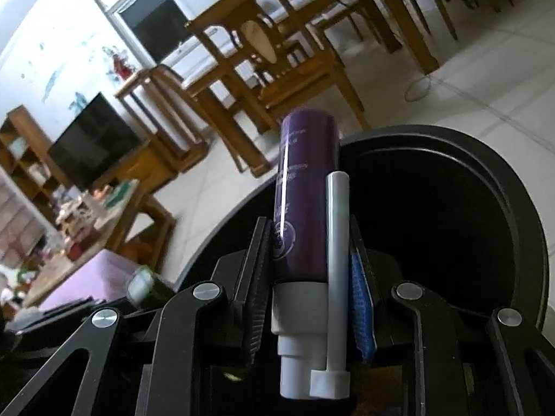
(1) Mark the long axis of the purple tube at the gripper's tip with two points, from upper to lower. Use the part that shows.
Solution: (312,109) and (295,284)
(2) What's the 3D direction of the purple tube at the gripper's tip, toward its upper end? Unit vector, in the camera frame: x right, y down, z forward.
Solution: (0.13, -0.89, 0.43)
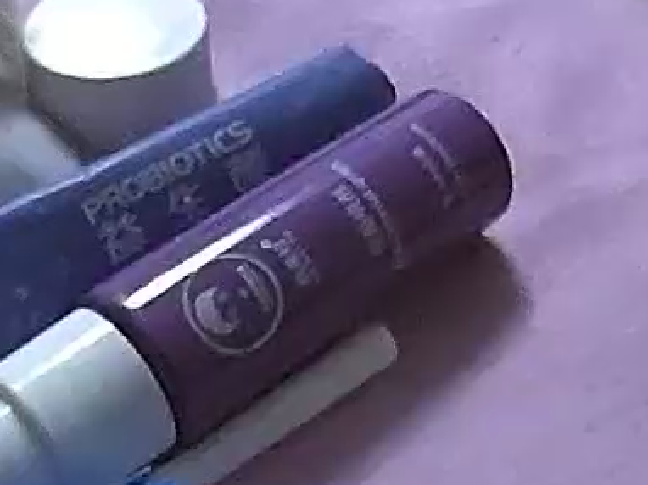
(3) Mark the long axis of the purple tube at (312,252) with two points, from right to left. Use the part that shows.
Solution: (488,121) and (135,384)
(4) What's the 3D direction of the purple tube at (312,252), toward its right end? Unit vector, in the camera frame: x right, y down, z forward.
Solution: (0.68, -0.51, 0.53)
